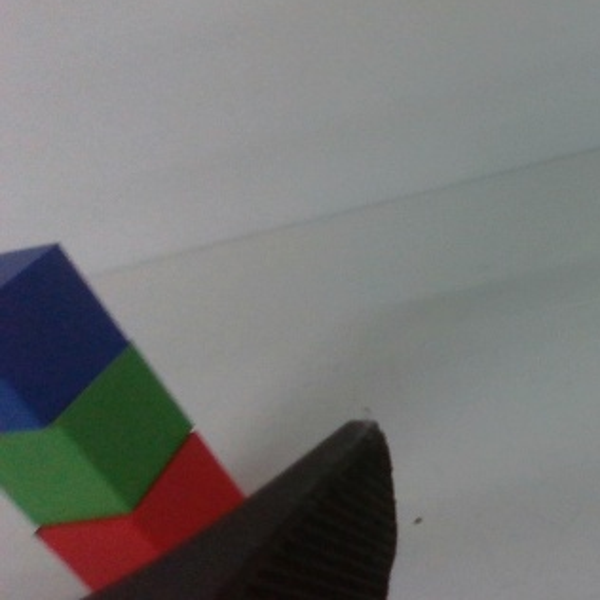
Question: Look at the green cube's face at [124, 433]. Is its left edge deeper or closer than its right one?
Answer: closer

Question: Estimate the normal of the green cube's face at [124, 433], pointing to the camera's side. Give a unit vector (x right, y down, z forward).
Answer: x=0.80, y=-0.14, z=-0.58

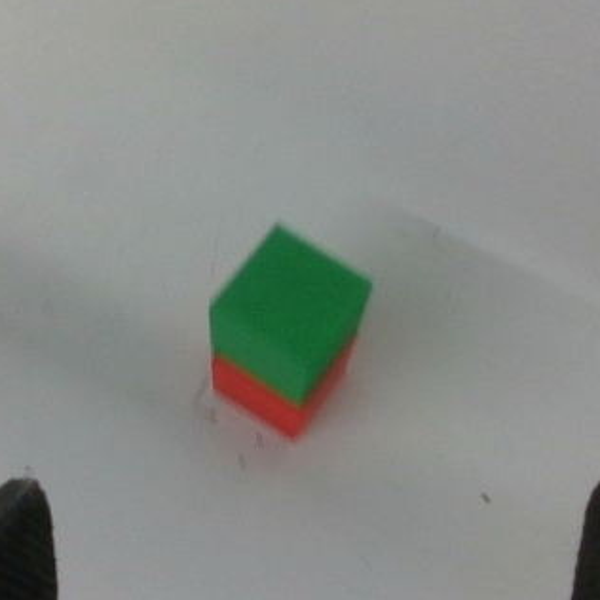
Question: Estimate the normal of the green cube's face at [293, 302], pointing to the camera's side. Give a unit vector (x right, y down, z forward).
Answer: x=0.11, y=-0.48, z=-0.87

